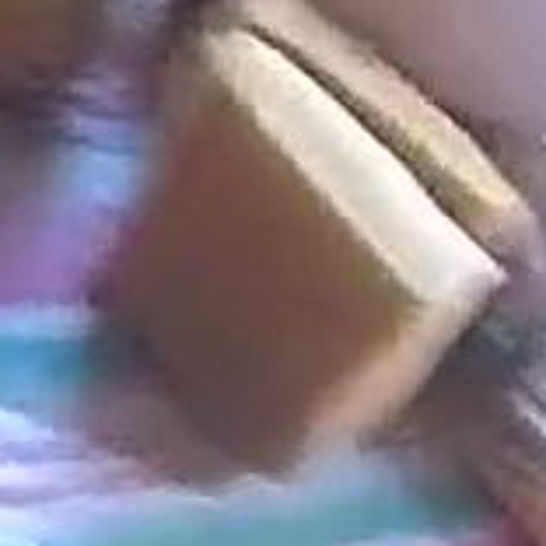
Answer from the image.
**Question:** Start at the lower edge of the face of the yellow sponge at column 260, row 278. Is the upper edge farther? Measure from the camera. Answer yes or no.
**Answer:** No

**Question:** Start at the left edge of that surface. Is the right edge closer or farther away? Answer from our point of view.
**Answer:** Closer

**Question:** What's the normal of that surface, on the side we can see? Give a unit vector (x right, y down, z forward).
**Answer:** [-0.41, 0.35, -0.84]

